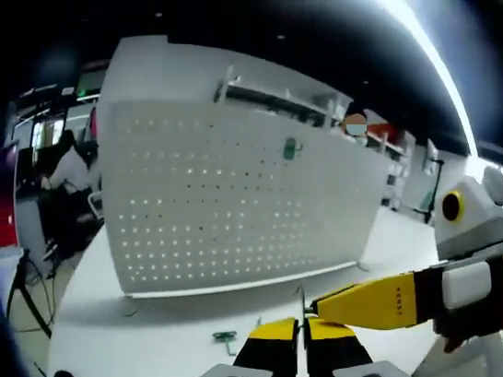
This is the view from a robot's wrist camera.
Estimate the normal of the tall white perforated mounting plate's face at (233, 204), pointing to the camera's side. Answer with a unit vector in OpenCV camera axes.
x=0.33, y=0.23, z=-0.92
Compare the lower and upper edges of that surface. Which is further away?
the lower edge
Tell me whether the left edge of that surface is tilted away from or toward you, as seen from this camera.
toward me
